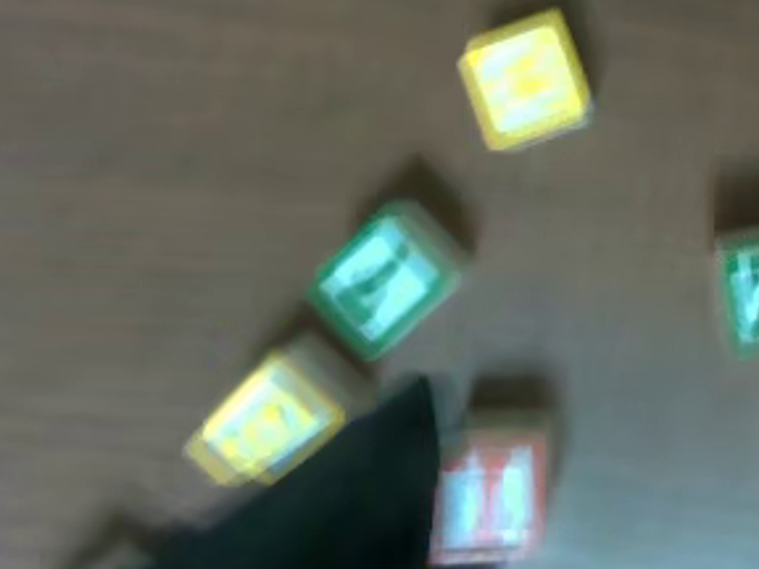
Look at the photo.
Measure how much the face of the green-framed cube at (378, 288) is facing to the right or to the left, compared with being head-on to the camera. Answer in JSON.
{"direction": "left", "degrees": 15}

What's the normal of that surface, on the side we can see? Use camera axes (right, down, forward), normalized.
(-0.26, 0.12, -0.96)

